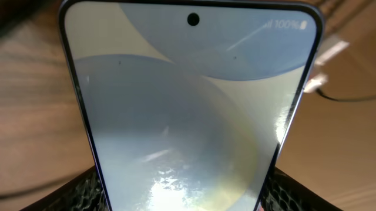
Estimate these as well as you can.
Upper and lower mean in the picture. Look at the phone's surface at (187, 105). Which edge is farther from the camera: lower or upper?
Lower
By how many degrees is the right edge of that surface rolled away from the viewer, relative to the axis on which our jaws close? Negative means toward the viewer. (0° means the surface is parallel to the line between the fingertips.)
1
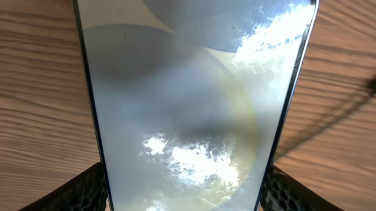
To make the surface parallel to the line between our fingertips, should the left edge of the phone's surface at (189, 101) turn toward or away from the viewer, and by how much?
0 degrees
